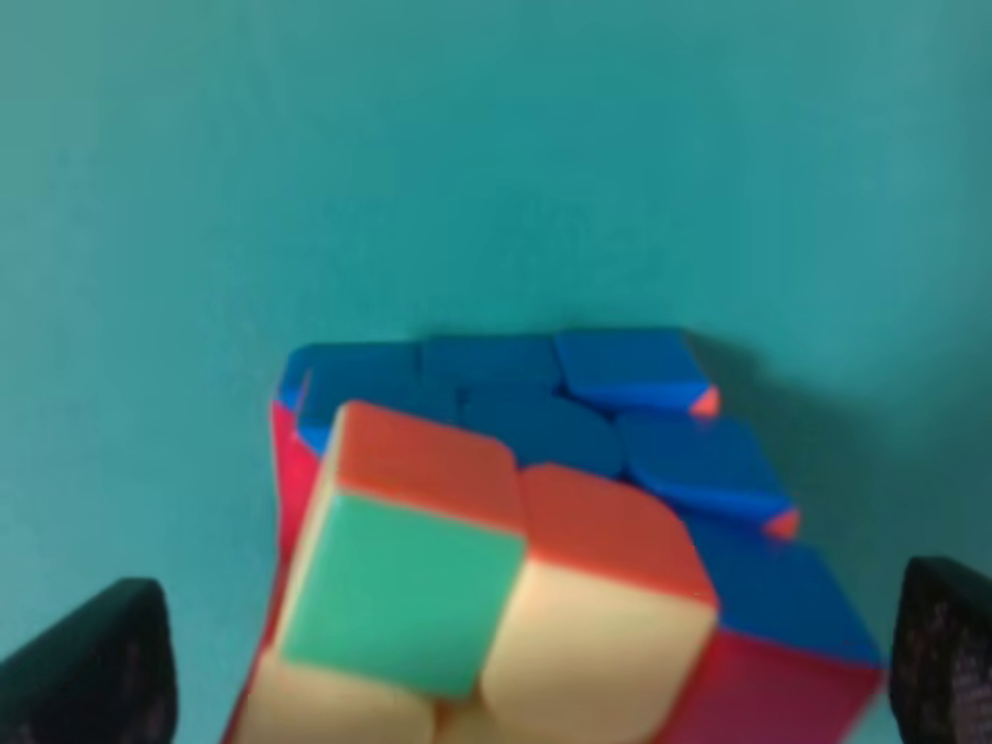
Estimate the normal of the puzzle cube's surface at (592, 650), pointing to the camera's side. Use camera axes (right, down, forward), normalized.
x=0.02, y=0.31, z=-0.95

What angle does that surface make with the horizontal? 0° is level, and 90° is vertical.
3 deg

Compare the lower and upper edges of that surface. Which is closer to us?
upper

